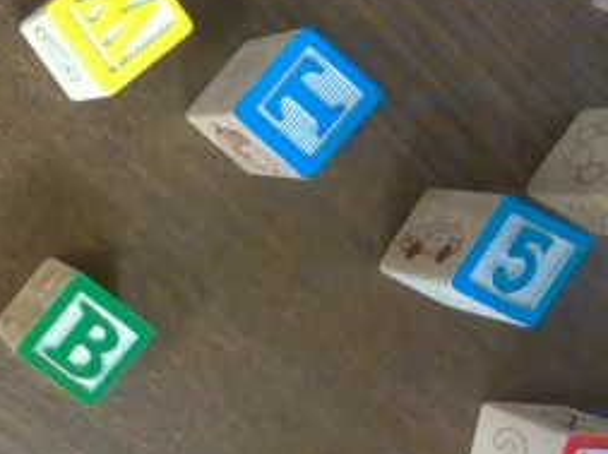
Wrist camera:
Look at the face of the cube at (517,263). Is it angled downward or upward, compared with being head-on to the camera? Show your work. Normal (right, down, forward): x=0.51, y=0.10, z=-0.86
Result: down
